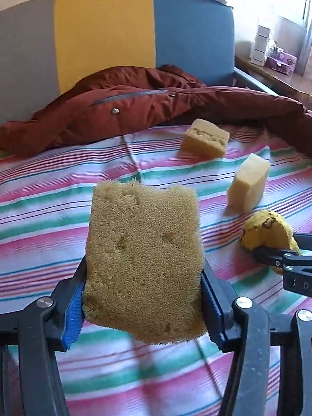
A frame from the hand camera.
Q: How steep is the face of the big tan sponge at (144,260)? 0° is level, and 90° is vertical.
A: 14 deg
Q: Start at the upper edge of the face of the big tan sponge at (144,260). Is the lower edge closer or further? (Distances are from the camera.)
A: closer
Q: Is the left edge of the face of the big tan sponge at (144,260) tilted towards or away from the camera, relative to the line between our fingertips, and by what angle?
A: towards by 7 deg
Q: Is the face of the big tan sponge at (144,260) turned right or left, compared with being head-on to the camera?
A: right
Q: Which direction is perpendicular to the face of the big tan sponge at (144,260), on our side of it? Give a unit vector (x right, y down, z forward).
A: x=0.19, y=-0.44, z=-0.88
